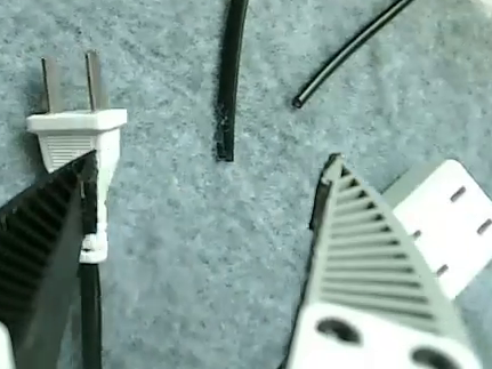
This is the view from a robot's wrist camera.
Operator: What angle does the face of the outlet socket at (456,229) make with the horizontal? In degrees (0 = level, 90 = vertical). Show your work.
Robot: Normal (right, down, forward): [0.50, 0.06, -0.87]
Up: [0.52, 0.10, -0.85]
Result: 3 degrees
